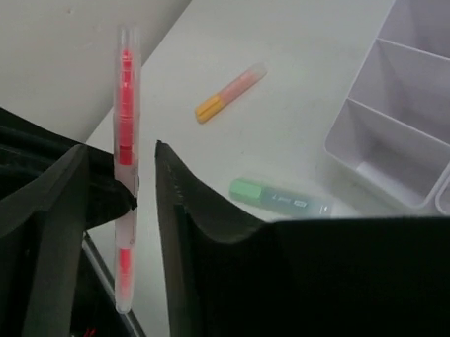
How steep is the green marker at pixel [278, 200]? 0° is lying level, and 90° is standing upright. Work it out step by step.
Ends: left [230, 188]; right [331, 213]
Axis, right to left (right, down, forward): [-0.81, -0.16, 0.56]
Up: [-0.52, -0.39, -0.76]
Result: 3 deg.

